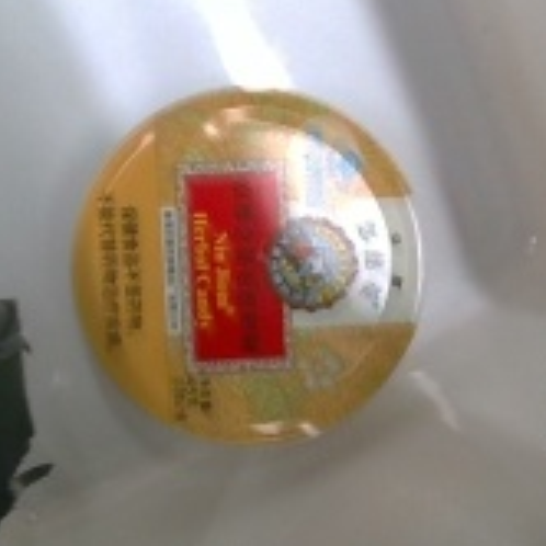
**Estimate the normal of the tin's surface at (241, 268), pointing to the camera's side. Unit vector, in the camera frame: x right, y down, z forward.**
[0.11, 0.15, -0.98]

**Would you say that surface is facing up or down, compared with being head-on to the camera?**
Down.

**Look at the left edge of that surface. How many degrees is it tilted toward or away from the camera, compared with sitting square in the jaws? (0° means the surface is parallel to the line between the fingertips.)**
3 deg toward.

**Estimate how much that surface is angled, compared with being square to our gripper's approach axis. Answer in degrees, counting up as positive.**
7

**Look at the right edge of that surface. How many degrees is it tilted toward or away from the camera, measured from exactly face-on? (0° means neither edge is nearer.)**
4 deg away.

